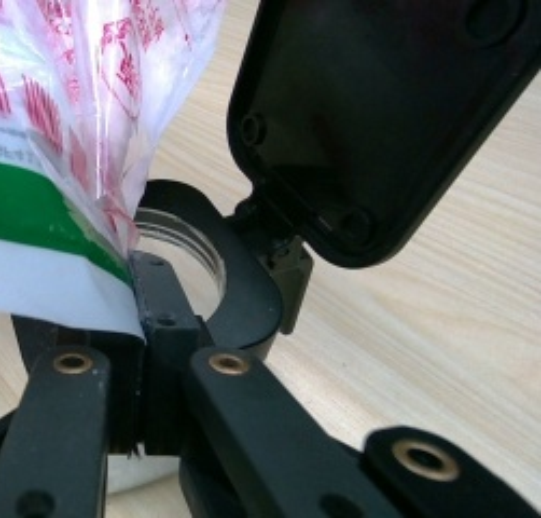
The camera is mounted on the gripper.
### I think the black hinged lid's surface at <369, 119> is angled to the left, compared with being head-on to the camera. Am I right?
yep

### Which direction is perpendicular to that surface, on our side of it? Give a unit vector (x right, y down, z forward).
x=-0.80, y=0.16, z=-0.57

